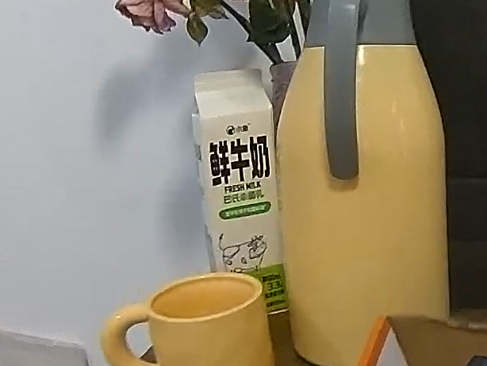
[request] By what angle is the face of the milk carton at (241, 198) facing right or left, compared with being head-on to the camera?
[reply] 7 degrees right
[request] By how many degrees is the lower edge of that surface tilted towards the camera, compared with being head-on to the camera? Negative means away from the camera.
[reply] -10
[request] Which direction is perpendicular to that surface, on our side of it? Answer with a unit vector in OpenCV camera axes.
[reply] x=0.12, y=0.14, z=-0.98
